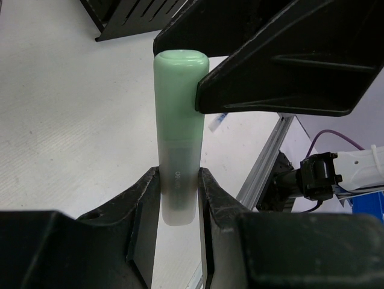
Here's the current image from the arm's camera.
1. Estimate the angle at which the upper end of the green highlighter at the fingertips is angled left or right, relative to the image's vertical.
0°
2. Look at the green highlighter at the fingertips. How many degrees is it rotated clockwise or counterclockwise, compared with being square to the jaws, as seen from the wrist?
2° clockwise
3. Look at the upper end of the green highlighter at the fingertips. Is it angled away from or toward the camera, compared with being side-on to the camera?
toward
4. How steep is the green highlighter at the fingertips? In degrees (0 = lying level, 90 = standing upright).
44°
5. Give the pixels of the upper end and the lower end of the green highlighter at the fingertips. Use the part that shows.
x=178, y=49 and x=178, y=225
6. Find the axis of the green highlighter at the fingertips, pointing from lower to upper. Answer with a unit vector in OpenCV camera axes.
[0.03, -0.79, -0.61]
